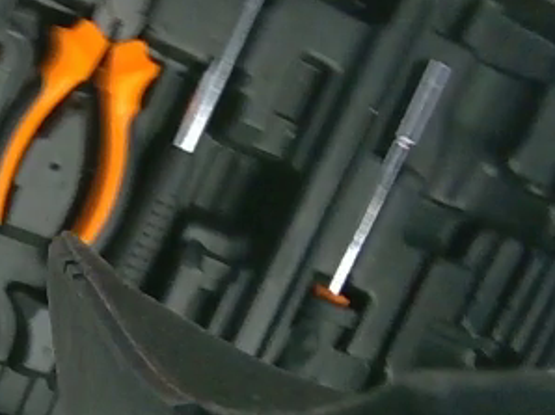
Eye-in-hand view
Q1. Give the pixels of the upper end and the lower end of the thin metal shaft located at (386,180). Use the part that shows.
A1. (442,62) and (333,292)

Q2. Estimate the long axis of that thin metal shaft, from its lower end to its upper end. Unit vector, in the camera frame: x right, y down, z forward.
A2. x=0.40, y=-0.91, z=0.03

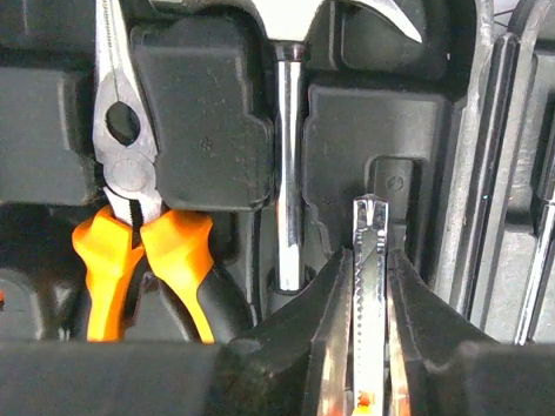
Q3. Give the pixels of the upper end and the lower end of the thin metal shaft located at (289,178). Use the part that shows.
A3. (289,60) and (288,293)

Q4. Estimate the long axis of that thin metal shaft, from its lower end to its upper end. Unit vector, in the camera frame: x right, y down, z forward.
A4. x=-0.01, y=-0.88, z=-0.47

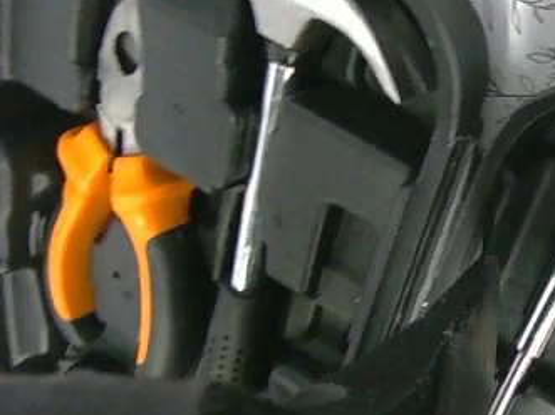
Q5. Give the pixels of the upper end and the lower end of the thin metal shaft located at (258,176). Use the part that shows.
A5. (276,61) and (240,293)

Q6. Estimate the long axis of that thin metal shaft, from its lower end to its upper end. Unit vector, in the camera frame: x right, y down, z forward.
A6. x=0.13, y=-0.83, z=-0.55

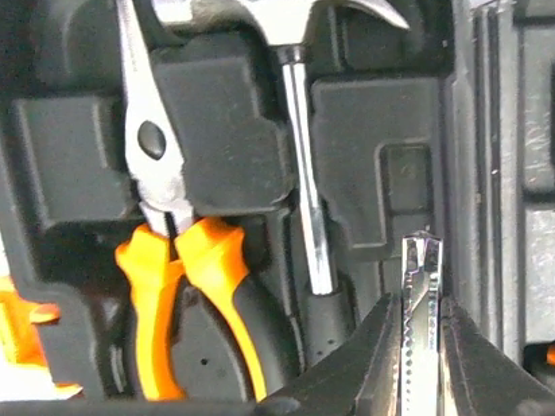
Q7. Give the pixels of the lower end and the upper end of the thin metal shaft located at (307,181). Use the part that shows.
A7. (322,295) and (292,61)

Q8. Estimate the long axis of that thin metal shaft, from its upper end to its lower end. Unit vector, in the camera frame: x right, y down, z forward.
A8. x=0.13, y=0.94, z=0.30

